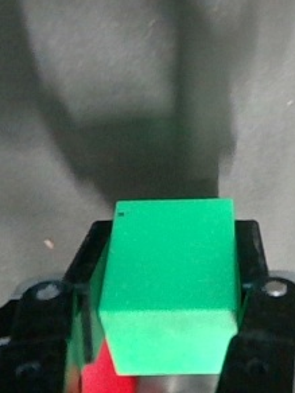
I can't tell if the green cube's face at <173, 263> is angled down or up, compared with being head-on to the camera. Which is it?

up

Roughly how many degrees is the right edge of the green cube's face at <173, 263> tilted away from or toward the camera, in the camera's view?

5° toward

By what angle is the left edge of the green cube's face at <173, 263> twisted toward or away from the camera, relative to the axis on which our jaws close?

1° away

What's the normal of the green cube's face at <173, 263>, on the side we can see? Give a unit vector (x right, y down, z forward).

x=-0.10, y=-0.69, z=-0.71

